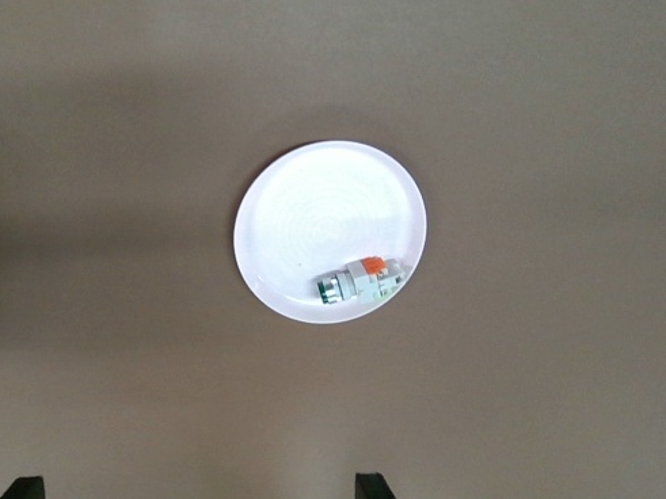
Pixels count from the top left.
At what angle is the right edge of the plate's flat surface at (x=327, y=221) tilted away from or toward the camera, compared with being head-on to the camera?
11 deg away
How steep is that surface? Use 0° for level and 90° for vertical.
1 deg
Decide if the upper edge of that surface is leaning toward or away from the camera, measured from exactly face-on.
Toward
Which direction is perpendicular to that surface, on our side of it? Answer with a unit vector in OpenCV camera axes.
x=0.19, y=0.36, z=-0.91
